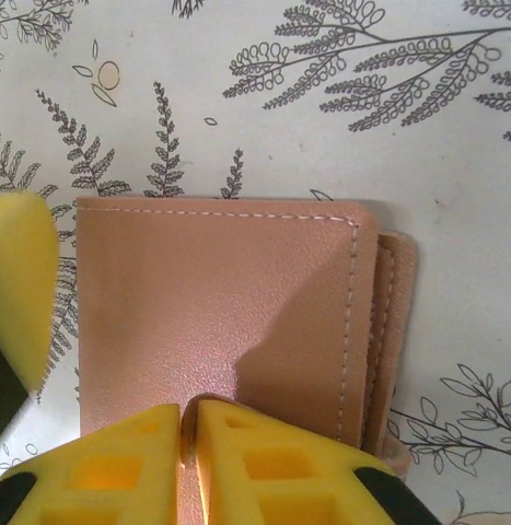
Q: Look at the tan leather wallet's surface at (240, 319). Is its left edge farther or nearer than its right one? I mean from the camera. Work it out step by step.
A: Normal (right, down, forward): (-0.40, 0.13, -0.91)
Result: farther
